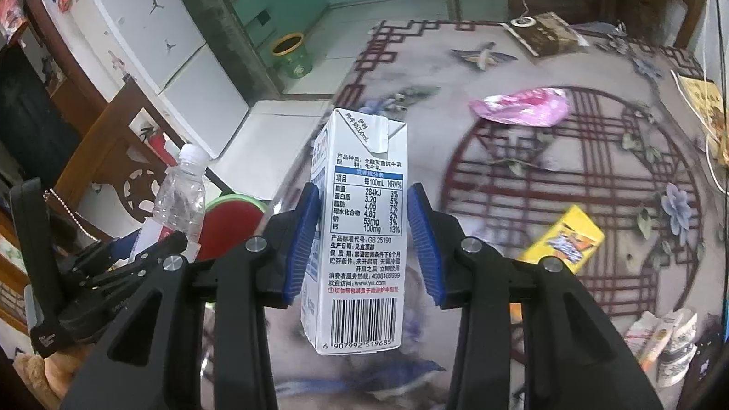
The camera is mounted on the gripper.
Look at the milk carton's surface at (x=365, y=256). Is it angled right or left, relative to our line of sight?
Right.
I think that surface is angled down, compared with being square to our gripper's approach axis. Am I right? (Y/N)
N
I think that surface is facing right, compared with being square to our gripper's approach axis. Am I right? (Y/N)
Y
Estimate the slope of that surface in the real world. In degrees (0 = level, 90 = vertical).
41°.
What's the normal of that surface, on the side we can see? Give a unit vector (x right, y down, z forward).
[0.36, -0.10, -0.93]
